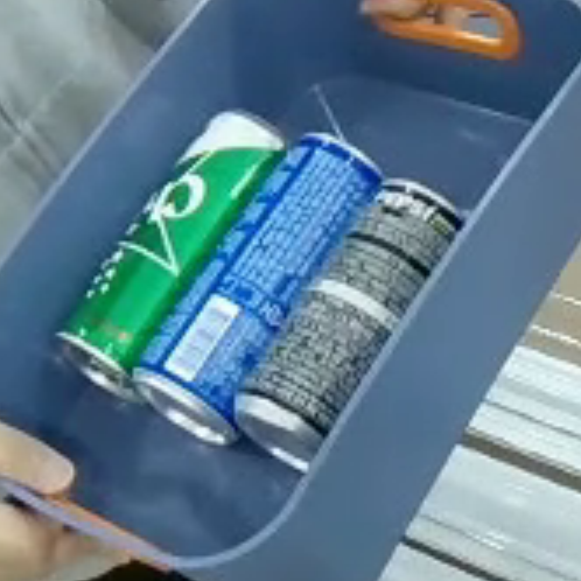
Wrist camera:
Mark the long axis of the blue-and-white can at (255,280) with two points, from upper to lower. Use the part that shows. (350,145) and (164,417)
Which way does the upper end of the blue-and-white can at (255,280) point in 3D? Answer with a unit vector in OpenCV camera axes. [0.53, -0.79, 0.30]
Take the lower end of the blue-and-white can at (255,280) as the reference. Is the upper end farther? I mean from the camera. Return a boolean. True
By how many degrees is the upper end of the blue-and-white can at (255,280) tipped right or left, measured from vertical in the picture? 34 deg right.
